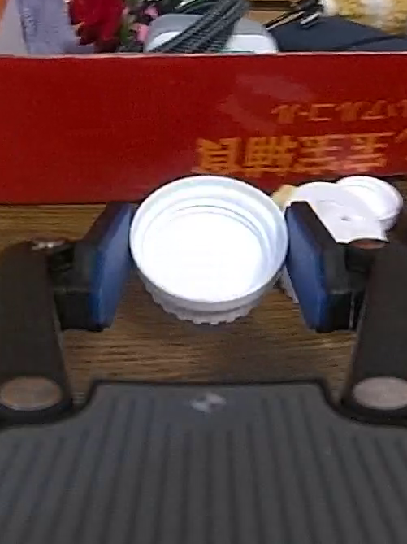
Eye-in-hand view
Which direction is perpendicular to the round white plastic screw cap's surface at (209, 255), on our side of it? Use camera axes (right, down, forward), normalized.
[0.04, -0.49, -0.87]
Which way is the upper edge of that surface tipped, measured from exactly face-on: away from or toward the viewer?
away from the viewer
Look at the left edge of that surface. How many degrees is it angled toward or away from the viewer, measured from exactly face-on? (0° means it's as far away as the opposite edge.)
toward the viewer by 3°
